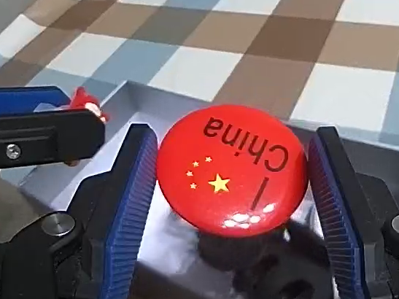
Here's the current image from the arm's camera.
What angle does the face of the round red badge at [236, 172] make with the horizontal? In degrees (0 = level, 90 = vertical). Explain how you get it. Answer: Normal (right, down, forward): (0.01, -0.49, -0.87)
Up: (-0.23, -0.66, -0.71)
Result: 19°
